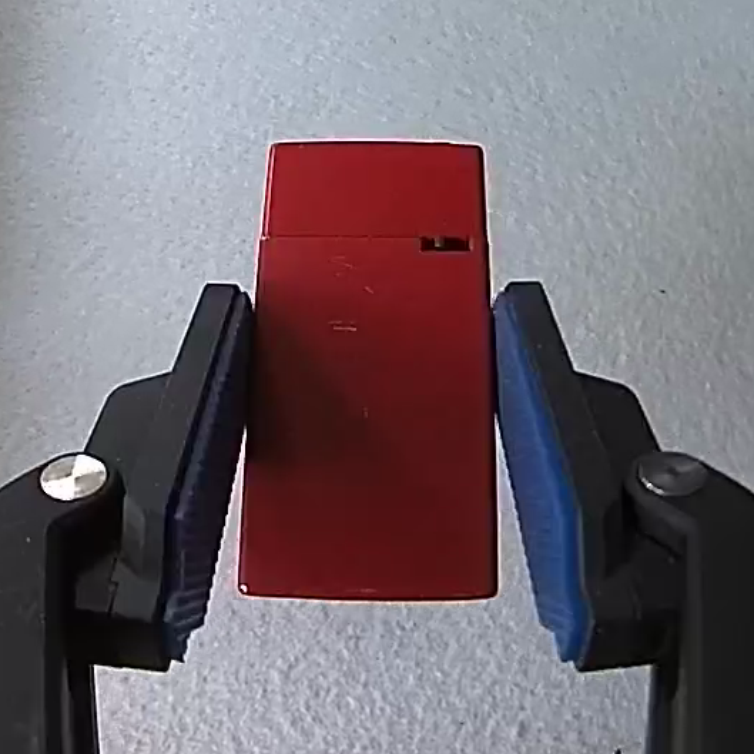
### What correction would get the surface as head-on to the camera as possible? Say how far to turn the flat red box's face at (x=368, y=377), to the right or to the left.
0°

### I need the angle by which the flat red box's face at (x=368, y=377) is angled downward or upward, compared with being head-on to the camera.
13° upward

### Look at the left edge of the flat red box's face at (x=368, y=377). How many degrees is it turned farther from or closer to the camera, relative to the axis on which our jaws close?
1° farther from the camera

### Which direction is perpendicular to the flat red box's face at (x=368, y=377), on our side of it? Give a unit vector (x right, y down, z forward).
[0.00, -0.23, -0.97]

